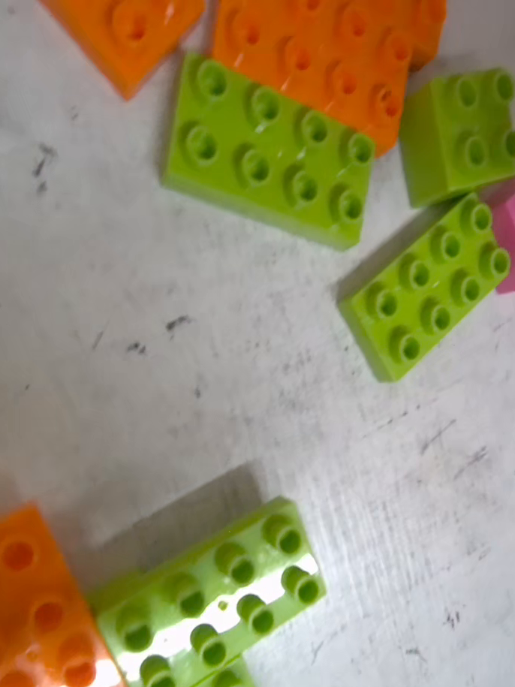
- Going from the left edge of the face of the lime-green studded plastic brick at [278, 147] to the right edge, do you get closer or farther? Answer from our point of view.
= Farther.
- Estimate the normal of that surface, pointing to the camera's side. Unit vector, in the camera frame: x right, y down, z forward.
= [0.40, -0.06, -0.92]
